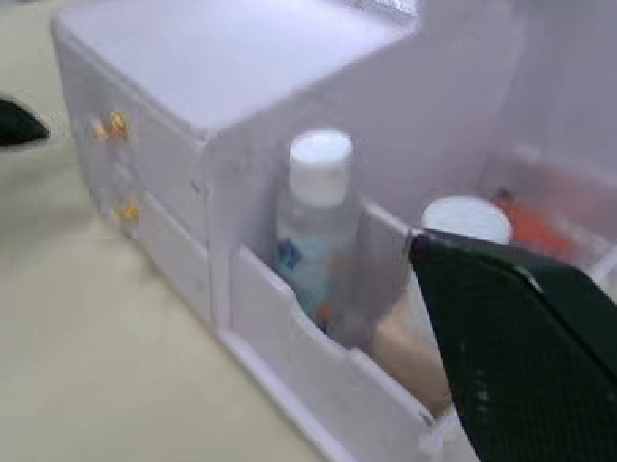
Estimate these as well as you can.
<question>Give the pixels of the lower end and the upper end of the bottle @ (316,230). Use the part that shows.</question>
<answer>(317,330) and (315,130)</answer>
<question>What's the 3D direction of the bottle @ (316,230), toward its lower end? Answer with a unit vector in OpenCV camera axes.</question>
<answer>(0.01, 0.80, 0.61)</answer>
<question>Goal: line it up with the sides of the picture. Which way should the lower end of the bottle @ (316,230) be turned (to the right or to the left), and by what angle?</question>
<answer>turn it to the left by 1°</answer>
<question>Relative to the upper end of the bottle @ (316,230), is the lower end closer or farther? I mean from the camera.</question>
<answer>farther</answer>
